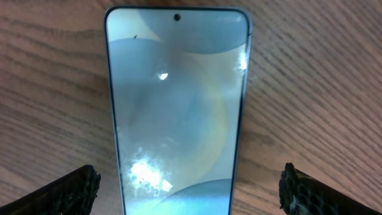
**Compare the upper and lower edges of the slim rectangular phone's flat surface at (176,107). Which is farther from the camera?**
the lower edge

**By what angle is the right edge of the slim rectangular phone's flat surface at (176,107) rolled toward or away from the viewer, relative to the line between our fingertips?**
0 degrees

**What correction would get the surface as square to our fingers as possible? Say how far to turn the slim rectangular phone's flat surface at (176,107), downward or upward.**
turn it downward by 8 degrees

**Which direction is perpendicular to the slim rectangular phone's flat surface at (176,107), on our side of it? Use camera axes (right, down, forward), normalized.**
(0.00, 0.30, -0.95)

